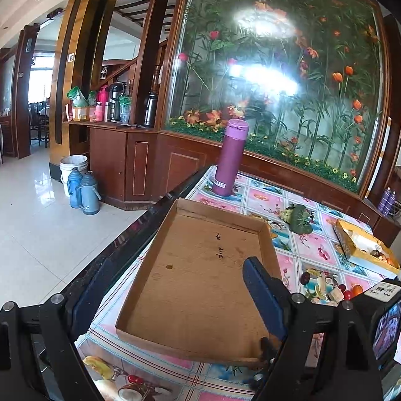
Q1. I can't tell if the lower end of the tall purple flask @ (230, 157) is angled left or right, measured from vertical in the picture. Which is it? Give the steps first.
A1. Ends: lower (220, 196); upper (239, 118)
Result: Left

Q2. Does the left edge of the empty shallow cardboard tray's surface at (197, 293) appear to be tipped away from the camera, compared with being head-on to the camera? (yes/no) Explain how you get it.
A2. Normal (right, down, forward): [0.21, -0.85, -0.48]
Result: No

